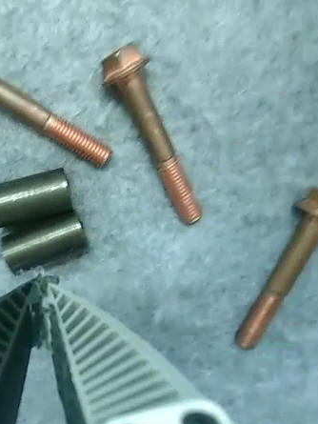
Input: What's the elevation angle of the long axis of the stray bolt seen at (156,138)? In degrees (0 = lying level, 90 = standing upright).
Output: 6 degrees.
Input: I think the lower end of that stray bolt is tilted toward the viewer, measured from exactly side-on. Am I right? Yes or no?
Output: No.
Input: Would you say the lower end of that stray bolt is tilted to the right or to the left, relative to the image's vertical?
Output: Right.
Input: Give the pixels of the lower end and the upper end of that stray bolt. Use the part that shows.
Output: (194,222) and (116,50)
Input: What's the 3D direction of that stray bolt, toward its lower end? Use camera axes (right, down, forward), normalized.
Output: [0.40, 0.85, 0.34]
